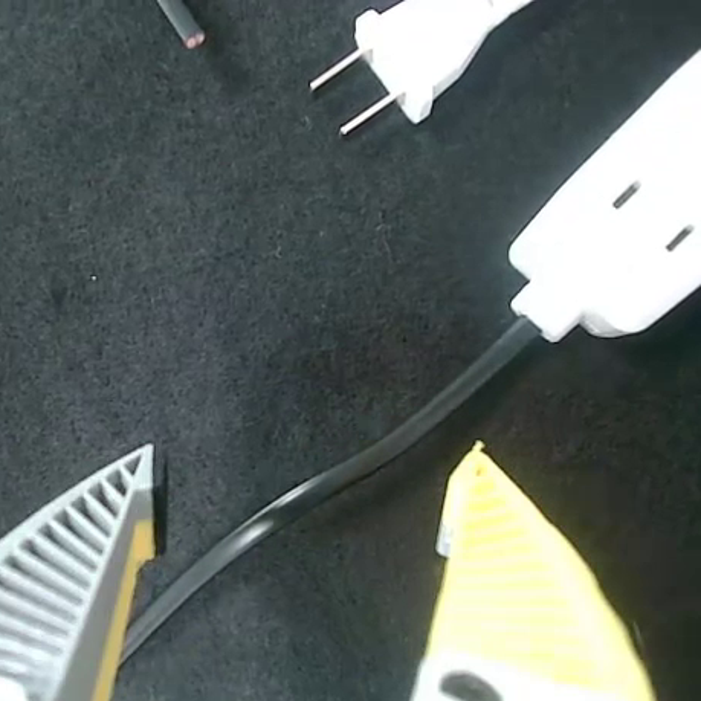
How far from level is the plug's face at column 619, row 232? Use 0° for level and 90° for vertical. 10 degrees
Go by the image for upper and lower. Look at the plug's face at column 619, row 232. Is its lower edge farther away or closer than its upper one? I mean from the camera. closer
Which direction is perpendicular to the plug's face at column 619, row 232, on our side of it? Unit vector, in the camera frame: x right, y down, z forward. [-0.18, -0.07, -0.98]
